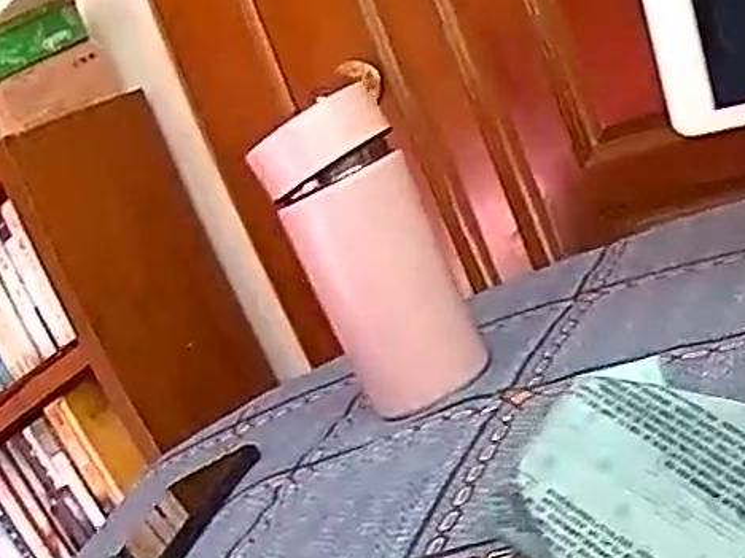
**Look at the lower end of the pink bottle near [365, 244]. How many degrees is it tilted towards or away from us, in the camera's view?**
9° away

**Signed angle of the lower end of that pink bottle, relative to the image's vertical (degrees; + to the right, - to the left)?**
24

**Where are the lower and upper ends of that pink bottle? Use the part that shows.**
[437, 401] and [299, 89]

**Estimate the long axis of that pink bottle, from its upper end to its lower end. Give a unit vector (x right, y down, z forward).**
(0.43, 0.88, 0.18)

